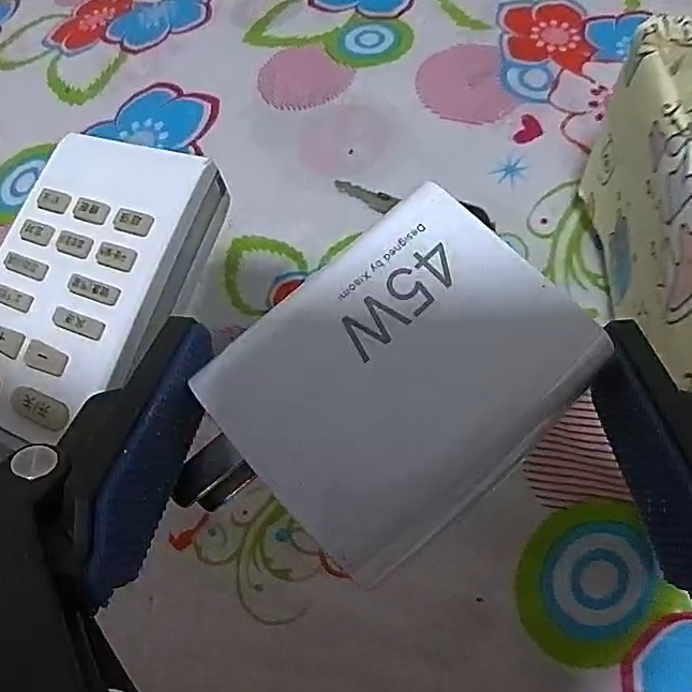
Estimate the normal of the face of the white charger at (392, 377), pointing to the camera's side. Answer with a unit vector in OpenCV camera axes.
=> x=-0.16, y=-0.27, z=-0.95
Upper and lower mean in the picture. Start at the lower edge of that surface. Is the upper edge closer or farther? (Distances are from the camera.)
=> farther
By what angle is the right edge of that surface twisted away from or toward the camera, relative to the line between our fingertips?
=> 5° toward
